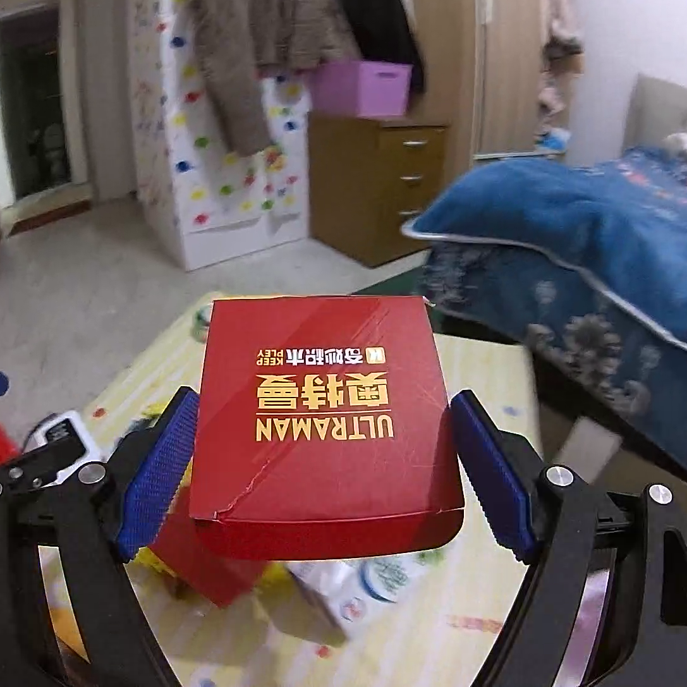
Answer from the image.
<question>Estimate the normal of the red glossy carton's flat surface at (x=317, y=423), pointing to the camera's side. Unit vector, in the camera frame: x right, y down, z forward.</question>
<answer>(0.11, -0.56, -0.82)</answer>
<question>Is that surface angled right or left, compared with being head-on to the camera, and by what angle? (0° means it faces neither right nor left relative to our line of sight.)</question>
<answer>3 degrees right.</answer>
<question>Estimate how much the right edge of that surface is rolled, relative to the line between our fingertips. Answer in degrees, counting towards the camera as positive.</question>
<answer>-4</answer>
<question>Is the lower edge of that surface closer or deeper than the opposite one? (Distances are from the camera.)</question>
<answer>Closer.</answer>
